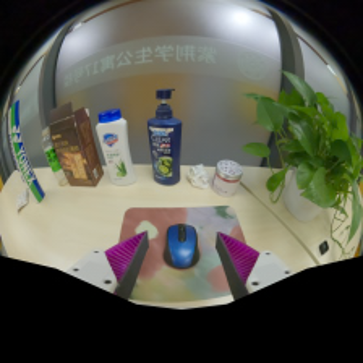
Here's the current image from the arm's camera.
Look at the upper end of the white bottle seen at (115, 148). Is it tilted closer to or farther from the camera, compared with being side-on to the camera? closer
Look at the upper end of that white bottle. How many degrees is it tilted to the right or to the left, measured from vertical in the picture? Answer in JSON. {"direction": "left", "degrees": 12}
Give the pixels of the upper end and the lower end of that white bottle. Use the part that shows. (108, 110) and (125, 185)
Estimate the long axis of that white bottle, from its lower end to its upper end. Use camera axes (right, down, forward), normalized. x=0.02, y=-0.78, z=-0.63
